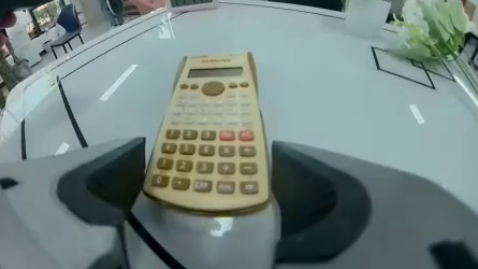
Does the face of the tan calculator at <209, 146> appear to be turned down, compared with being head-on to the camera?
no

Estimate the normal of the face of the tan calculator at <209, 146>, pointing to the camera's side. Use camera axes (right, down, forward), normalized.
x=0.03, y=-0.48, z=-0.88

